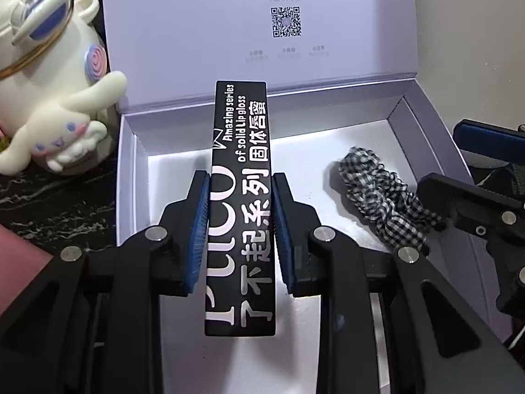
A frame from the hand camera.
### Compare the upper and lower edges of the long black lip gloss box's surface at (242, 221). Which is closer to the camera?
The lower edge.

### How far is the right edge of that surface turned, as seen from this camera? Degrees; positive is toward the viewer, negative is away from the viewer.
-3

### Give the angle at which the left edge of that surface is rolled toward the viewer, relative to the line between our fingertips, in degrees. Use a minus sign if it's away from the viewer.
1

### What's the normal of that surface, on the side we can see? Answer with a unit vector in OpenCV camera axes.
x=0.11, y=-0.32, z=-0.94

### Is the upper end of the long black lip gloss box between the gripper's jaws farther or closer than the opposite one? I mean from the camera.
Farther.

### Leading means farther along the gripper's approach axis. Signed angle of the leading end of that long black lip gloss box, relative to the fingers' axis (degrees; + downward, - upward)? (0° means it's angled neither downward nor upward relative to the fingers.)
-38

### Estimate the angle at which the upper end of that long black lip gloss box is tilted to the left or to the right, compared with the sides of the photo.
1 deg to the left.

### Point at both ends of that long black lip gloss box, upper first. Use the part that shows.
(238, 81) and (244, 337)

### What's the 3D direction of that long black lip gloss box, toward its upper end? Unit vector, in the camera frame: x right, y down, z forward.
x=-0.06, y=-0.95, z=0.32

